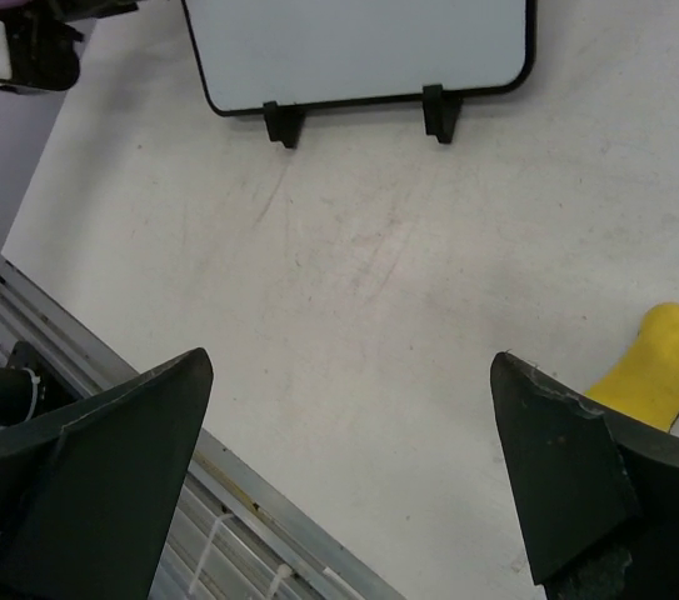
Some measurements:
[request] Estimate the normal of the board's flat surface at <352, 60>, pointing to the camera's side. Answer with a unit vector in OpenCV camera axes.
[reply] [-0.61, 0.42, -0.67]
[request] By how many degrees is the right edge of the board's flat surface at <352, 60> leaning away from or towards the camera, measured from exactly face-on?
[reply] 37° towards
